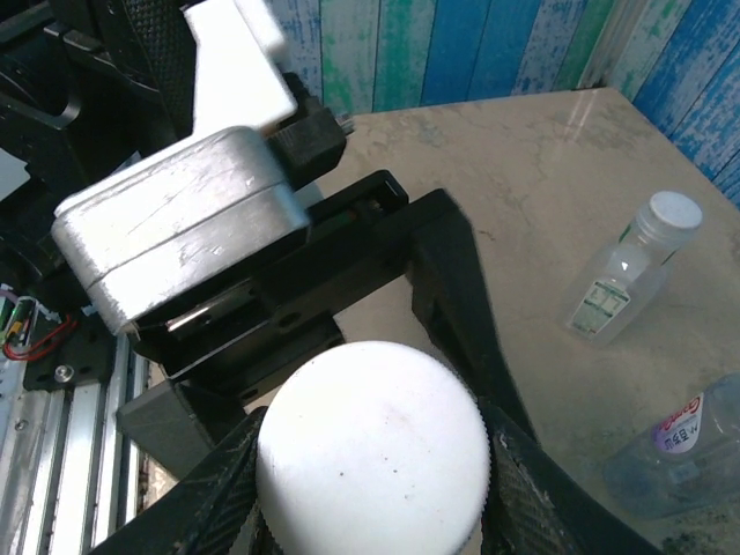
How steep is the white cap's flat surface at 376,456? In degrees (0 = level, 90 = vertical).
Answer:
9°
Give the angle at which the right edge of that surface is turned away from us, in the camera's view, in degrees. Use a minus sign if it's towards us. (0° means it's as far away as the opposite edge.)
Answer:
0
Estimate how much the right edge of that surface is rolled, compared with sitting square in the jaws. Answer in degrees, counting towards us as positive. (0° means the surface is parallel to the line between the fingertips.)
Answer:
-1
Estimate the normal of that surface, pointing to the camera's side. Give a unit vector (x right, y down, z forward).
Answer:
(-0.01, -0.46, -0.89)
